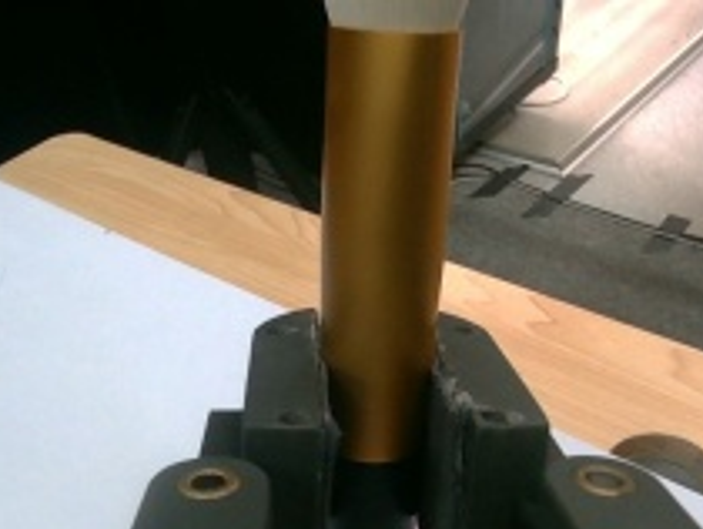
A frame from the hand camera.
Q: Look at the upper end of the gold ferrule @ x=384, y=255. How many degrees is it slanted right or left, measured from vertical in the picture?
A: 3° right.
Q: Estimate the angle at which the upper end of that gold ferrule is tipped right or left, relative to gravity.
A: 4° right.
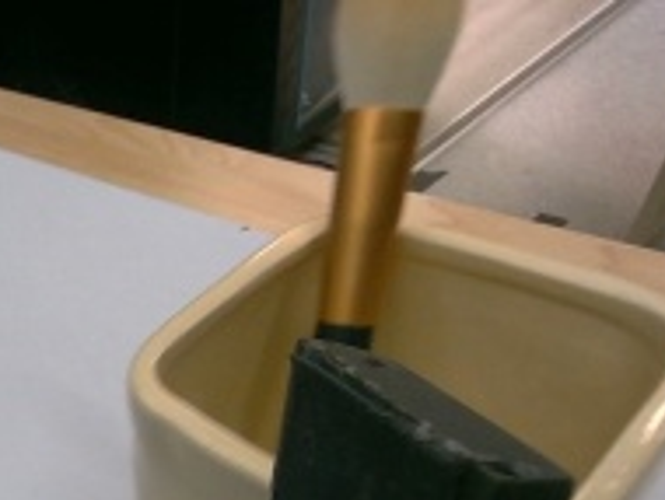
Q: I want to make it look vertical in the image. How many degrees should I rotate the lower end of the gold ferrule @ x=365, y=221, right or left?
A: Turn it 11° right.
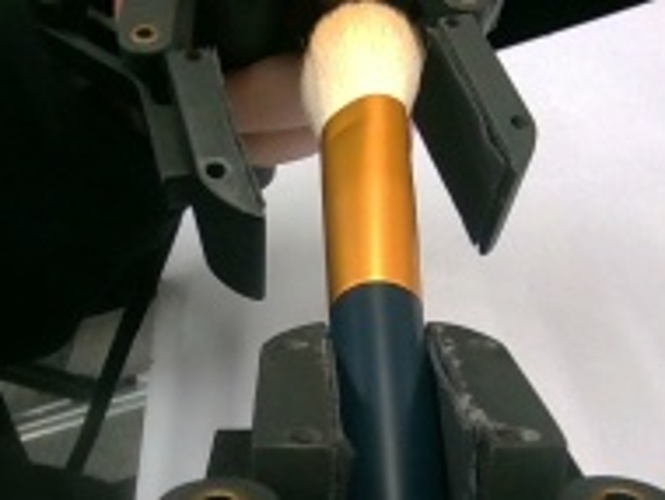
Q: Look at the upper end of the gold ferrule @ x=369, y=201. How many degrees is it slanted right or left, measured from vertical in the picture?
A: 4° left.
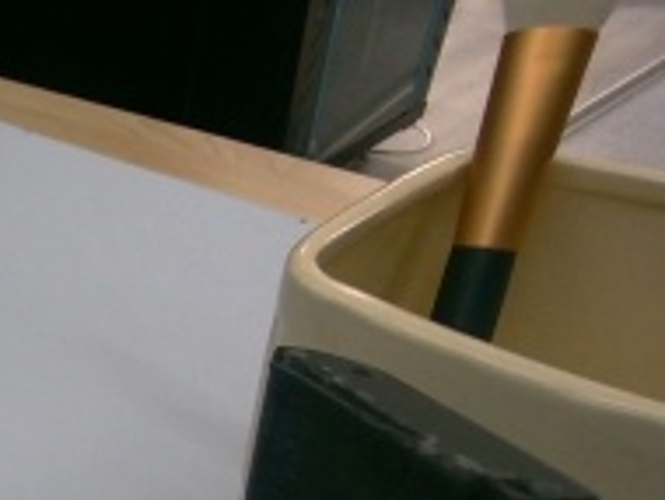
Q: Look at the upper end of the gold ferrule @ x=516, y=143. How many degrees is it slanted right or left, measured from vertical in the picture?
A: 20° right.
